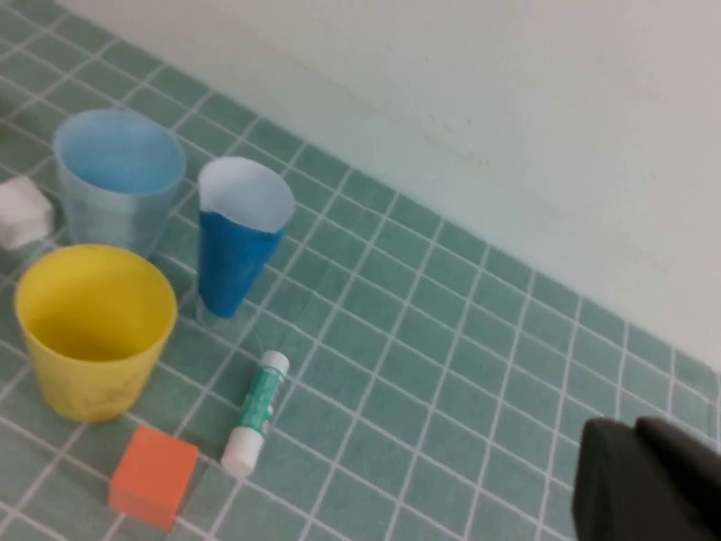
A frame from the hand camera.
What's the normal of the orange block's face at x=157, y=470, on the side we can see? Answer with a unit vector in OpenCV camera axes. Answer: [0.35, -0.57, -0.74]
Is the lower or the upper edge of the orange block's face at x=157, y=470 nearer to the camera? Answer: lower
